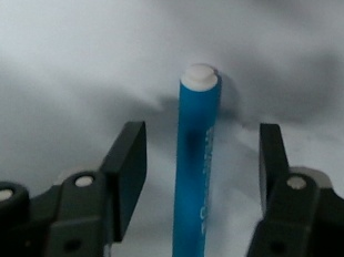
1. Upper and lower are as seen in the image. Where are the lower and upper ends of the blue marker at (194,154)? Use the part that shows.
(187,256) and (200,64)
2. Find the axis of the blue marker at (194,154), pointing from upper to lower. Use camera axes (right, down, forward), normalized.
x=-0.03, y=0.85, z=0.53
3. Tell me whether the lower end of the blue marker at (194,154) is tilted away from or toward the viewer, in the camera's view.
Away from the viewer
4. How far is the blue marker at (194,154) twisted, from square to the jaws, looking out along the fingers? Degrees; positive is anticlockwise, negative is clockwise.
-6
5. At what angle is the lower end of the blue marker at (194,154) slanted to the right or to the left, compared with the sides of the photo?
4 degrees to the left
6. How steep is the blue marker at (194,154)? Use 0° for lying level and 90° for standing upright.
2 degrees
